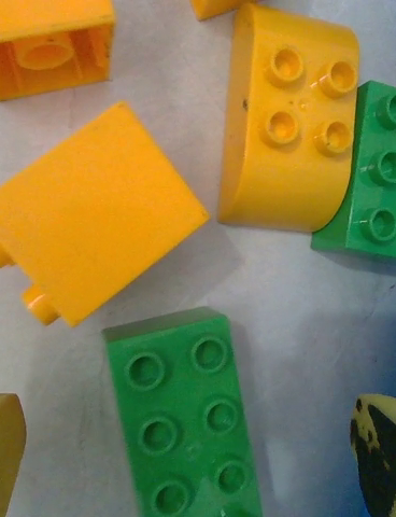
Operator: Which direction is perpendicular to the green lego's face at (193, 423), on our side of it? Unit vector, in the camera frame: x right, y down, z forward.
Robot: (0.31, -0.01, -0.95)
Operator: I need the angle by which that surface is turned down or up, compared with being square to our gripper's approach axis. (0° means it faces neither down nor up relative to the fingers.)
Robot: 26° up.
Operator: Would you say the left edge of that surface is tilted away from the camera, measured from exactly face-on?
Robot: No.
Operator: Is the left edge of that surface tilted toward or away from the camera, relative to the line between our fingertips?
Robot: Toward.
